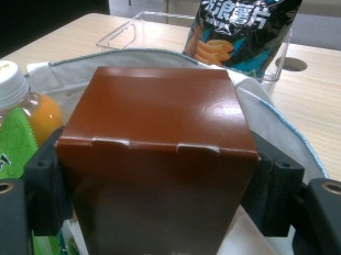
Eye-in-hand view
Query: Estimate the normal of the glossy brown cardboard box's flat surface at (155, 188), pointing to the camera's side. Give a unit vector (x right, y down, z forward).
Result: [0.04, 0.59, -0.81]
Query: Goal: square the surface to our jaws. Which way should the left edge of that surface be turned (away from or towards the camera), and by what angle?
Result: Turn it 6 deg towards the camera.
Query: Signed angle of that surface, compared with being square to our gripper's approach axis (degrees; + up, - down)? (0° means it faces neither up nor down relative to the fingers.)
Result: -17
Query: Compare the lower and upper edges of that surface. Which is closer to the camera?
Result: Upper.
